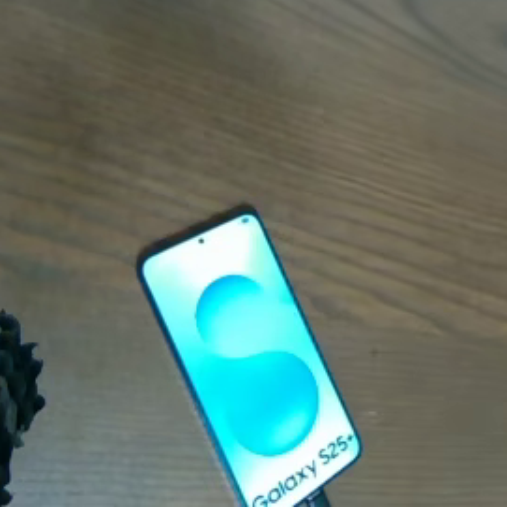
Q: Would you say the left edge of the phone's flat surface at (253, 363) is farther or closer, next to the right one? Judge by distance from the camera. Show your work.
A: Normal (right, down, forward): [0.34, -0.09, -0.94]
Result: closer
